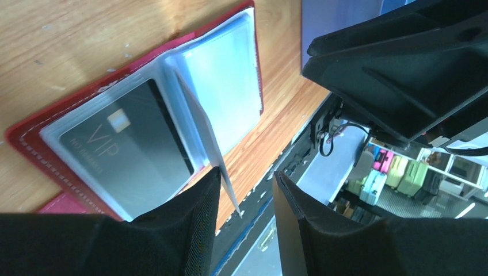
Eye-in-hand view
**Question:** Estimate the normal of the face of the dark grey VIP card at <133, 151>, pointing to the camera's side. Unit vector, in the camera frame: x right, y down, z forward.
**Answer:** [0.78, 0.37, -0.51]

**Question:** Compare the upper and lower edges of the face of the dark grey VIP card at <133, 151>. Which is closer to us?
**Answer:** Upper.

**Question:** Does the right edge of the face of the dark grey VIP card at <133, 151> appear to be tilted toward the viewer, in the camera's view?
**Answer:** No.

